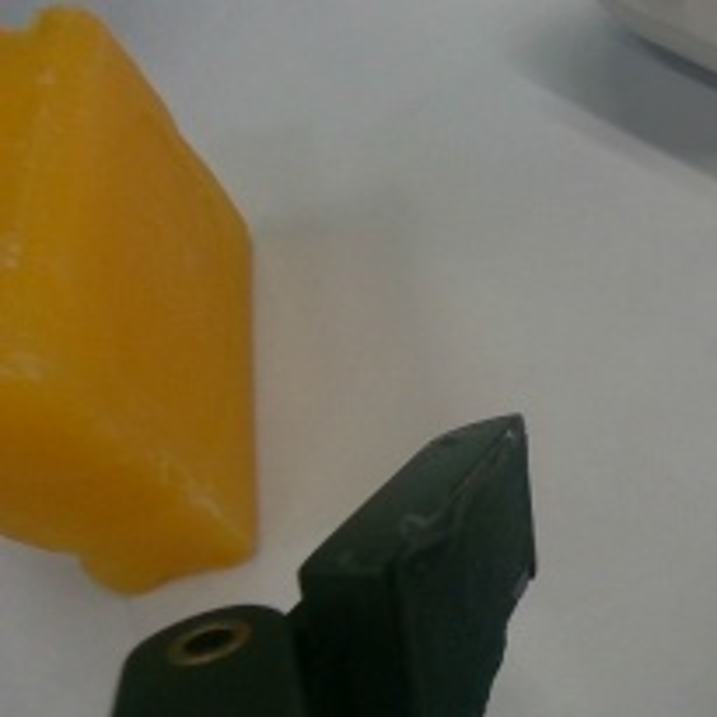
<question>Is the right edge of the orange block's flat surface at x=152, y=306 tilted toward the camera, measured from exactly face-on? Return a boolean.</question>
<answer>False</answer>
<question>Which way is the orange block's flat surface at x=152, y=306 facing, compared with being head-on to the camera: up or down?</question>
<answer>Up.</answer>
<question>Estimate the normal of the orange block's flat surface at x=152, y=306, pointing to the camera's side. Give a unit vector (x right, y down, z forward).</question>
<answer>x=0.93, y=-0.27, z=-0.25</answer>
